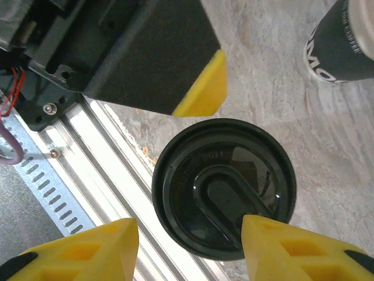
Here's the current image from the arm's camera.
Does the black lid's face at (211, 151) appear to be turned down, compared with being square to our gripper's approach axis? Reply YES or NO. NO
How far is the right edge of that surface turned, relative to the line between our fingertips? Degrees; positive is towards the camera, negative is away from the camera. 2
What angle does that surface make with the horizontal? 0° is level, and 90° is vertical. 4 degrees
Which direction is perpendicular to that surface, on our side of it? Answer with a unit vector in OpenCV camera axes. [-0.04, -0.02, -1.00]
